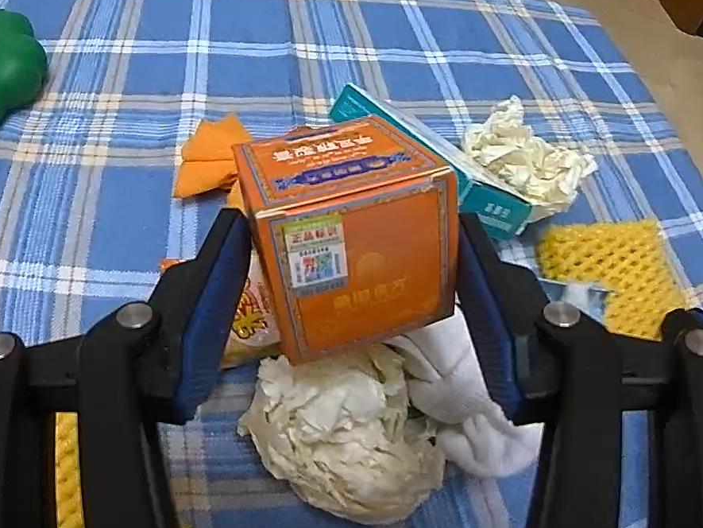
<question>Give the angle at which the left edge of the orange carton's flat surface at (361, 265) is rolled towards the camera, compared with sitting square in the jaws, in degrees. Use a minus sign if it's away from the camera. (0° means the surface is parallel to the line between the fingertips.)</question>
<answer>15</answer>
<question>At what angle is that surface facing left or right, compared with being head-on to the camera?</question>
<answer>Right by 19 degrees</answer>
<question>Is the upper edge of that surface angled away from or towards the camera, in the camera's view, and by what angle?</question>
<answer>Towards the camera by 31 degrees</answer>
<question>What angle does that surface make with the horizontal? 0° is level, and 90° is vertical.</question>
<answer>57 degrees</answer>
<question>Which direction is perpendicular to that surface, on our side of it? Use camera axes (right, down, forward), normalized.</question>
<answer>[0.27, 0.50, -0.82]</answer>
